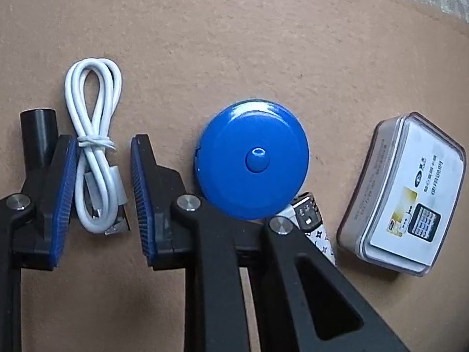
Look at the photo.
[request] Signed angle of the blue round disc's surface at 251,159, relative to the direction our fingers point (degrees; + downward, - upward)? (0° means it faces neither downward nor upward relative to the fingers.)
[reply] -31
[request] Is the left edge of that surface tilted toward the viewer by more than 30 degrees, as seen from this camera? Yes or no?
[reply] No
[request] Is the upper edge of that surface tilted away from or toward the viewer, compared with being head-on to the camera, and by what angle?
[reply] 2 degrees toward
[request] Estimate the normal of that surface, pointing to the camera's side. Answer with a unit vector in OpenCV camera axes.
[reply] [0.23, 0.09, -0.97]
